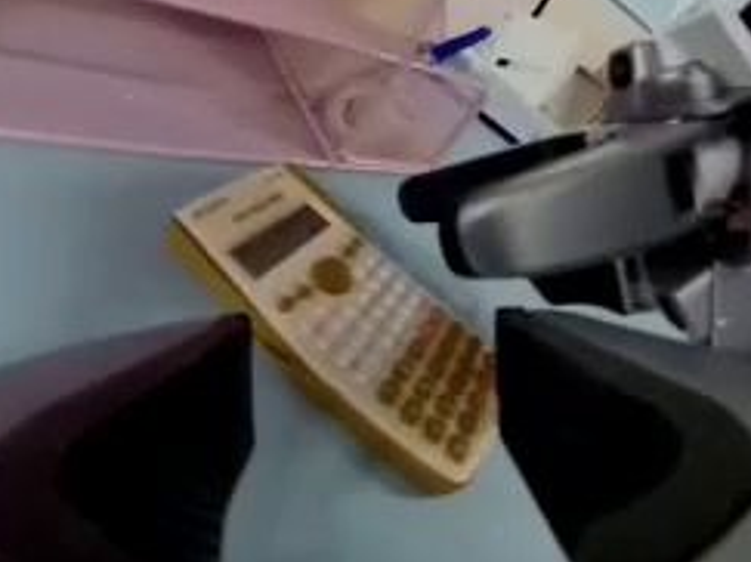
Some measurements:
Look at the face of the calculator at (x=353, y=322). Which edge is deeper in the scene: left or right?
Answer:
Right.
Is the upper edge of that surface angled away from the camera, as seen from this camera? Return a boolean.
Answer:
True
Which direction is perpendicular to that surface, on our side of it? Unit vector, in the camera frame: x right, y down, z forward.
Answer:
x=0.46, y=-0.60, z=-0.66
